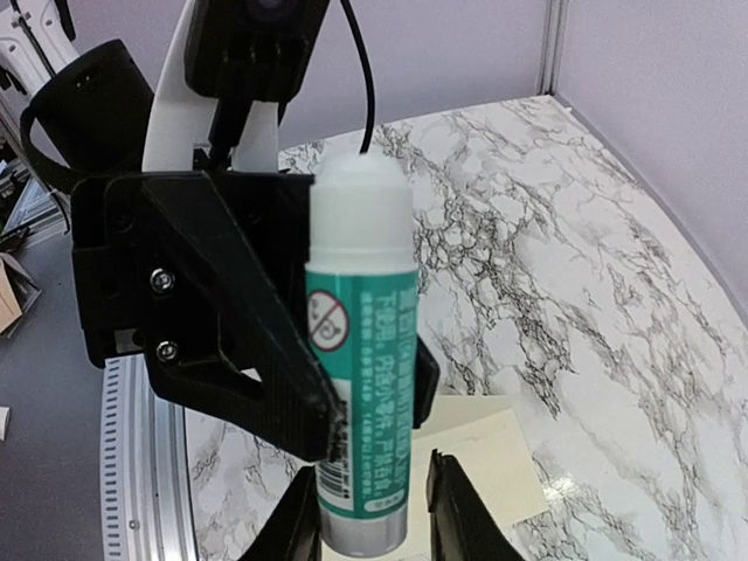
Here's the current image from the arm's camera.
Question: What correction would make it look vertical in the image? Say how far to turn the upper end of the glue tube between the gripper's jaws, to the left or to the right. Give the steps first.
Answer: Ends: upper (361, 154); lower (372, 557)
Result: Turn it right by 2°.

